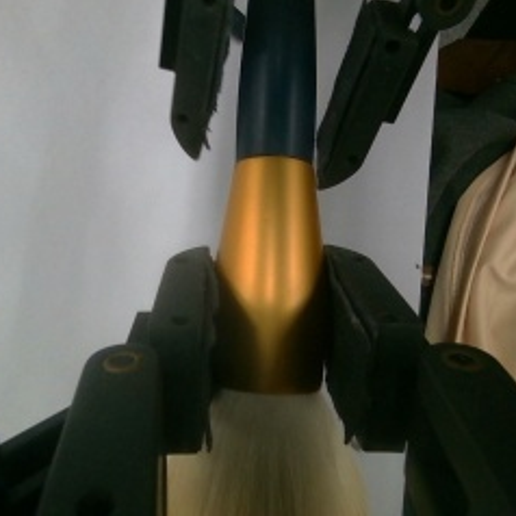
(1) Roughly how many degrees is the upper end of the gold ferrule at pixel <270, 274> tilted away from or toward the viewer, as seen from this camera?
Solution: 5° away from the viewer.
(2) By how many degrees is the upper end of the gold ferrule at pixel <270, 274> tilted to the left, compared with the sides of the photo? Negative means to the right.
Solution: -1
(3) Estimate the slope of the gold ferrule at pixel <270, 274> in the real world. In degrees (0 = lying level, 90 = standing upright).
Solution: 3°.
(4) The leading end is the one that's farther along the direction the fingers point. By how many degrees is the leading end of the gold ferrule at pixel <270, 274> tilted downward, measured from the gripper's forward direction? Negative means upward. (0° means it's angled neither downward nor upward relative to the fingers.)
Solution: -65
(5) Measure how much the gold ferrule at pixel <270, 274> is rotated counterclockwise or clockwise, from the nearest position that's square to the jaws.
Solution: 2° clockwise.
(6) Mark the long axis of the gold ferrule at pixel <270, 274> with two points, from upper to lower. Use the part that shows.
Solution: <272, 157> and <267, 393>
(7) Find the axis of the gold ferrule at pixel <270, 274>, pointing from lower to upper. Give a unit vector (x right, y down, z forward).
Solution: [0.02, -0.99, 0.12]
